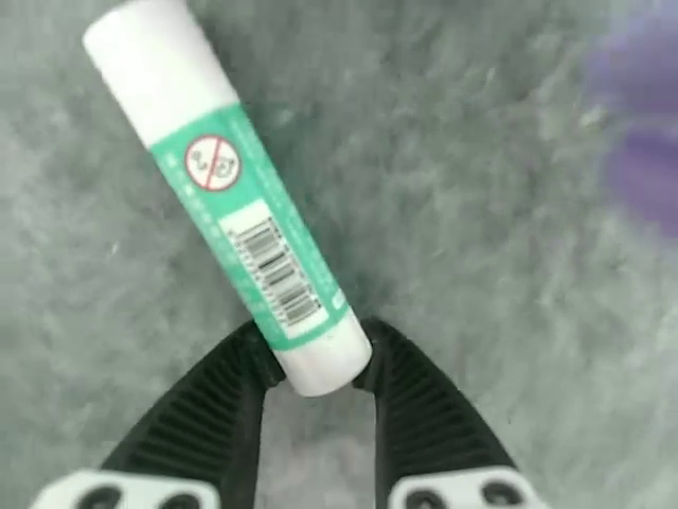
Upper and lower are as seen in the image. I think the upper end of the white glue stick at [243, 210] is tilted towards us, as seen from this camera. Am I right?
yes
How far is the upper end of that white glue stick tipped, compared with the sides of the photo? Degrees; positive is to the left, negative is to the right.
30
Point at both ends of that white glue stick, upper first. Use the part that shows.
[123, 4] and [345, 384]
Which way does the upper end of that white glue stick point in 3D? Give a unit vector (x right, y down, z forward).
x=-0.43, y=-0.83, z=-0.37
